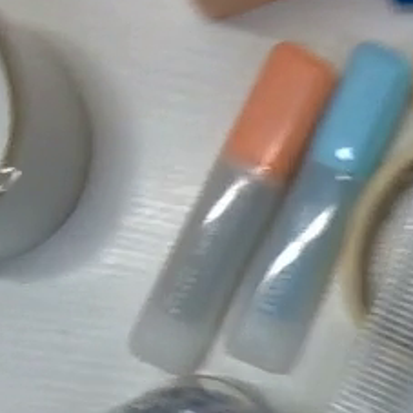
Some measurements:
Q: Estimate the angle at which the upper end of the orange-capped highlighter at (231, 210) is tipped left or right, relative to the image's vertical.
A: right by 26 degrees
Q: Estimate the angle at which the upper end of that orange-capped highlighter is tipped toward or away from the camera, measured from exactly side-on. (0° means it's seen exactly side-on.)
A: toward the camera by 5 degrees
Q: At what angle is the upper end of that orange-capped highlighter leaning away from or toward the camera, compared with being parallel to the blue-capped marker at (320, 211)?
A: toward the camera by 1 degree
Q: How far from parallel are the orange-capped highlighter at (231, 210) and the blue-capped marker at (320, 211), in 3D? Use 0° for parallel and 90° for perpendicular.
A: 3 degrees
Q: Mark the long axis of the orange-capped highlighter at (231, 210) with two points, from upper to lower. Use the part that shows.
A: (309, 51) and (156, 366)
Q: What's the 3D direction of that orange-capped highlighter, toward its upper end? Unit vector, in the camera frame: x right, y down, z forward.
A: (0.44, -0.89, -0.10)
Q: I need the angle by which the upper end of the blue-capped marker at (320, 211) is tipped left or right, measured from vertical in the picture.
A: right by 24 degrees
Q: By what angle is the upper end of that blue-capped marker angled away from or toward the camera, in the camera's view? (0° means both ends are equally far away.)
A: toward the camera by 2 degrees
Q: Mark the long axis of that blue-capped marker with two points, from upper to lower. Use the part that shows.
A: (391, 49) and (253, 364)
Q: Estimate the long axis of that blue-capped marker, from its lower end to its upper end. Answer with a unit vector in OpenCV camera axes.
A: (0.39, -0.92, -0.08)
